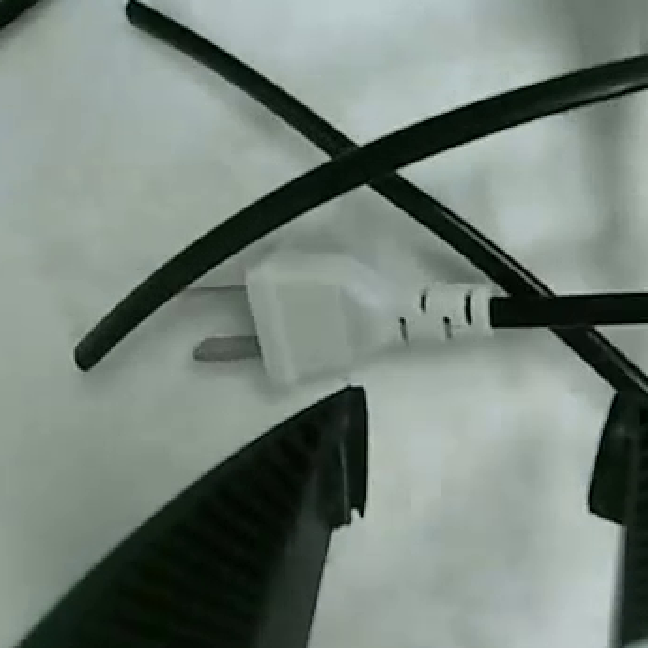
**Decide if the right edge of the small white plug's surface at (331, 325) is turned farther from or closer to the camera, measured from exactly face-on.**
closer

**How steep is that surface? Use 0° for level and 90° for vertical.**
4°

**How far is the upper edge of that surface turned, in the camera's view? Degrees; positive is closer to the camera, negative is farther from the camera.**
18

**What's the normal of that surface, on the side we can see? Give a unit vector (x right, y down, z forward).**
[-0.34, 0.29, -0.89]

